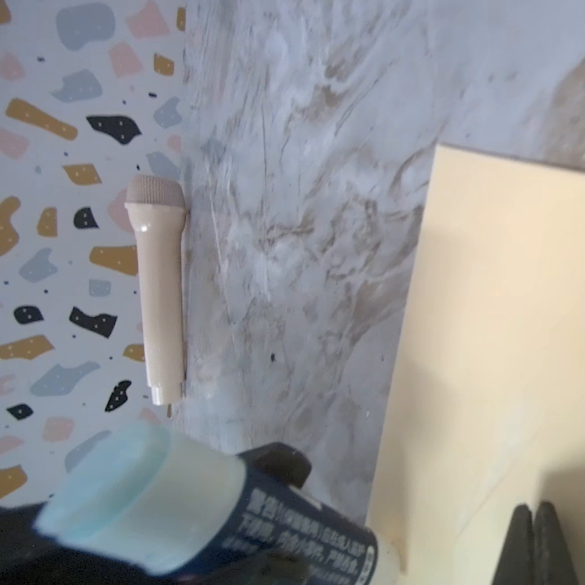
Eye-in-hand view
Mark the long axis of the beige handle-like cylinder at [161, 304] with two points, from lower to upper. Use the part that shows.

[167, 404] and [155, 204]

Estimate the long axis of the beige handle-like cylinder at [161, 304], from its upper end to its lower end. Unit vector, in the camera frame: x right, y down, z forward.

(0.01, 1.00, 0.09)

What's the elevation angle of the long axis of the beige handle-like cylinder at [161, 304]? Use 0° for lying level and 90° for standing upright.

4°

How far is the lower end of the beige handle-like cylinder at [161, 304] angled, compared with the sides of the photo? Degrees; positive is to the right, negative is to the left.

4

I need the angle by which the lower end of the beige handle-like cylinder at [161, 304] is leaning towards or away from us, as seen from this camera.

away from us by 7°

